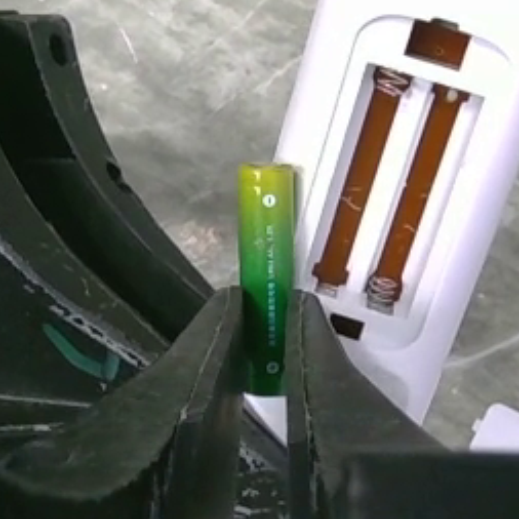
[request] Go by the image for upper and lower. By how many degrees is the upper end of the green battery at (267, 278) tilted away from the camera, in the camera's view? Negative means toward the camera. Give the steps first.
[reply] Ends: upper (272, 164); lower (263, 395)
Axis, lower to upper (right, down, forward): (0.04, -0.96, -0.26)
Result: -17
